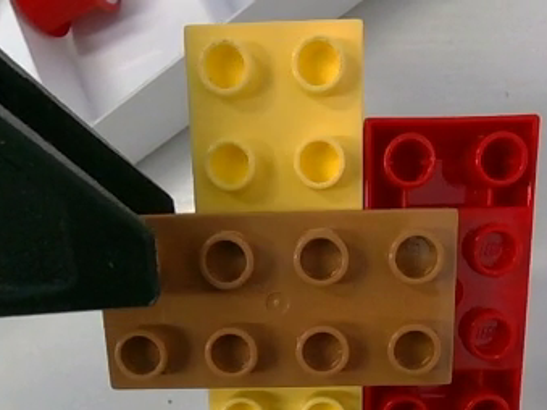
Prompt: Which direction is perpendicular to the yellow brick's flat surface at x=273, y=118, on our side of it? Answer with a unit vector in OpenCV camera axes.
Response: x=-0.13, y=-0.02, z=-0.99

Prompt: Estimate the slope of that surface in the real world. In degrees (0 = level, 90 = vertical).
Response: 21 deg

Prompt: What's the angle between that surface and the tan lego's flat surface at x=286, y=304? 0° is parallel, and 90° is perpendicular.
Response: 1 deg

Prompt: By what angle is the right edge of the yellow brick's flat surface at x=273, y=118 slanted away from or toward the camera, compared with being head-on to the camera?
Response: 8 deg toward

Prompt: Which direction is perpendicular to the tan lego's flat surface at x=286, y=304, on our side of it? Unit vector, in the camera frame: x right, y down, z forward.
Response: x=-0.13, y=-0.02, z=-0.99

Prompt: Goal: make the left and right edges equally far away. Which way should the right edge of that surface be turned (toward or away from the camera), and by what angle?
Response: turn it 6 deg away from the camera

